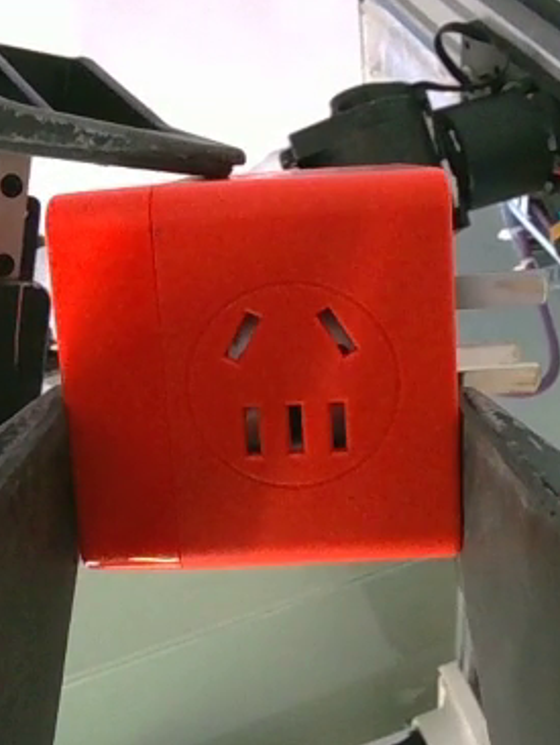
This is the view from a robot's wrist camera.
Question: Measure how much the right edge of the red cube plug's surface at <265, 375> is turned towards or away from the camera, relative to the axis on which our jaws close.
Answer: 2° towards

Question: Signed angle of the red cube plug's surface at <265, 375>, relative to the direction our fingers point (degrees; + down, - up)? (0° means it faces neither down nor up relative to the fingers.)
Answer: -44

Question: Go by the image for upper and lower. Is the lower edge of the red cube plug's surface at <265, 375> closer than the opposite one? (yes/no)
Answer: no

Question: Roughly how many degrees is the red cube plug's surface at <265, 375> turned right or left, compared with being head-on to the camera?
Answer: 2° left

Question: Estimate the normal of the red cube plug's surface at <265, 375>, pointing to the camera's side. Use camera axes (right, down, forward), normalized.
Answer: (-0.02, 0.19, -0.98)

